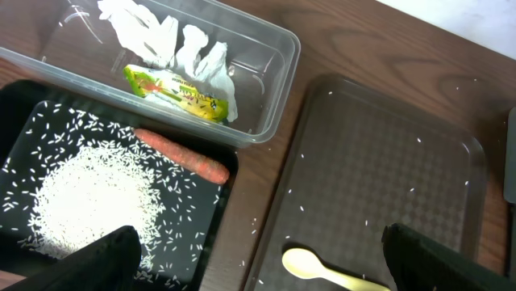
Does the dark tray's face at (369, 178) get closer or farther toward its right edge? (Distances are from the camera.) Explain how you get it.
Normal (right, down, forward): [0.15, -0.19, -0.97]
Result: Farther
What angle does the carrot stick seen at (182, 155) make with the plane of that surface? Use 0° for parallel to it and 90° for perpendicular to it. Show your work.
Ends: left (134, 129); right (227, 179)
Axis, right to left (right, down, forward): [-0.88, -0.46, 0.08]
Other normal: [0.15, -0.19, -0.97]
Result: 7°
